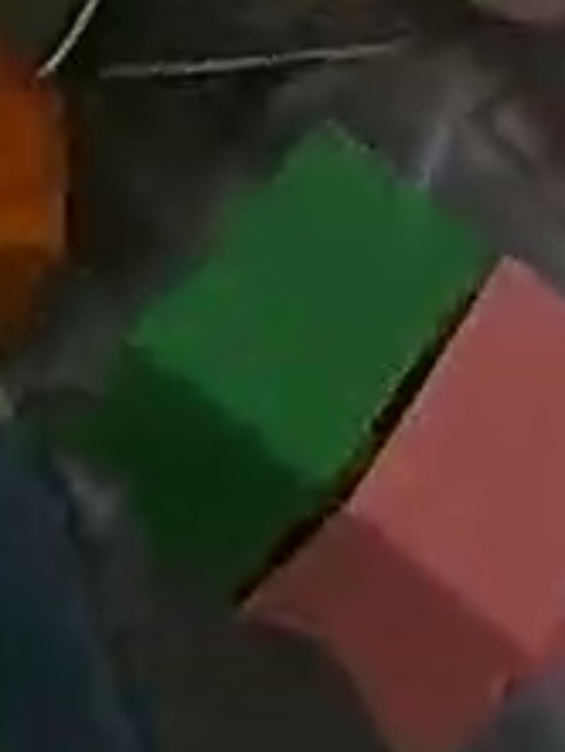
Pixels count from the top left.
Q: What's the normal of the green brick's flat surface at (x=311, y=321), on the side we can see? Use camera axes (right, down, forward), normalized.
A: [0.39, -0.47, -0.79]
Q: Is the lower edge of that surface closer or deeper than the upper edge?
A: Closer.
